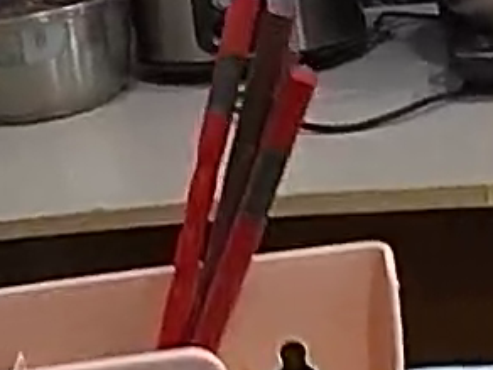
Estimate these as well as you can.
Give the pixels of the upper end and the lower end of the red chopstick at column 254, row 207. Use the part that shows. column 306, row 68 and column 202, row 347
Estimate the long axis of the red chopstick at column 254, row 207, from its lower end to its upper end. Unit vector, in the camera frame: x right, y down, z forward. (0.32, -0.89, -0.32)
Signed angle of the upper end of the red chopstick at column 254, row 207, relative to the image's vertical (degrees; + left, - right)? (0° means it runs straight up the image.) -20
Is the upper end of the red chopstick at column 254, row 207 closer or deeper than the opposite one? closer
